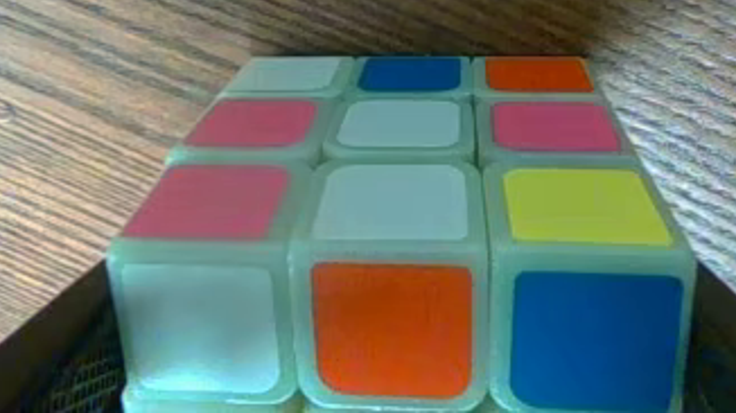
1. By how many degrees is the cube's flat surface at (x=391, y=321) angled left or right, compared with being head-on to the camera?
4° left.
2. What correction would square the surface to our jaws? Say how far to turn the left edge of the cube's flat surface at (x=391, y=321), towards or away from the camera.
Turn it 5° towards the camera.
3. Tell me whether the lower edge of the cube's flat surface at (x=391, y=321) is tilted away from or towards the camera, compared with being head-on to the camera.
Away from the camera.
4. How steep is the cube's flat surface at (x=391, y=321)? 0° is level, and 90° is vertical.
4°.
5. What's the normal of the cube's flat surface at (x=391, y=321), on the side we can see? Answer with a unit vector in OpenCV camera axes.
[-0.09, 0.44, -0.89]
